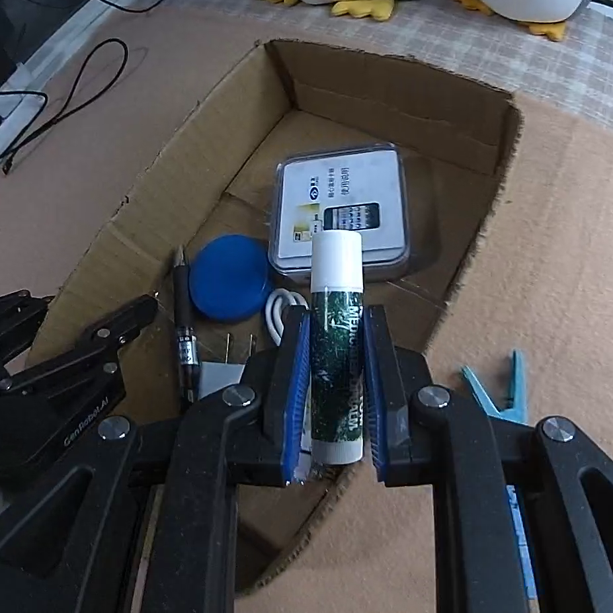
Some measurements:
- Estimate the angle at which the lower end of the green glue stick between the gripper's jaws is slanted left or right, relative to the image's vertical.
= 1 degree right
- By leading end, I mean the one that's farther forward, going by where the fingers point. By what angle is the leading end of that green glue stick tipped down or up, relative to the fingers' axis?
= 61 degrees up
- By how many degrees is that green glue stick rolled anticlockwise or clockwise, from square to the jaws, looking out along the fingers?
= 1 degree anticlockwise
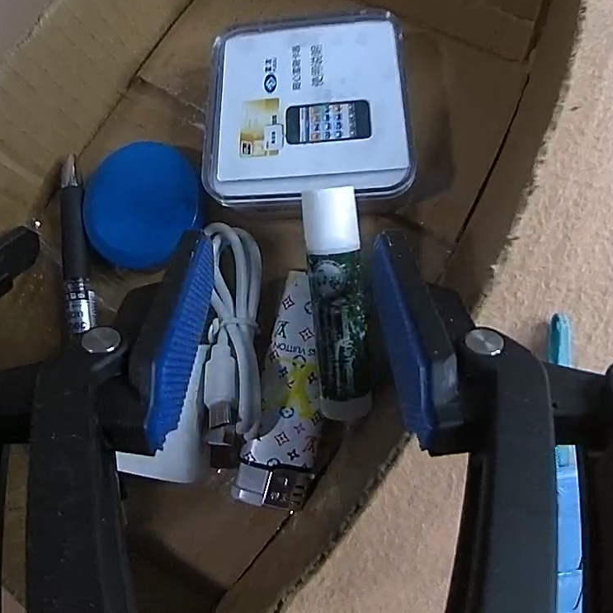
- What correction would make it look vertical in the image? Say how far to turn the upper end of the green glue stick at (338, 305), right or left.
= turn it 6 degrees right
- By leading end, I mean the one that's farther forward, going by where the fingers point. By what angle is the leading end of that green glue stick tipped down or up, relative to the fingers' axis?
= 65 degrees up
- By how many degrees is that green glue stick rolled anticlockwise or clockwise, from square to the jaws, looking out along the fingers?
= 7 degrees anticlockwise
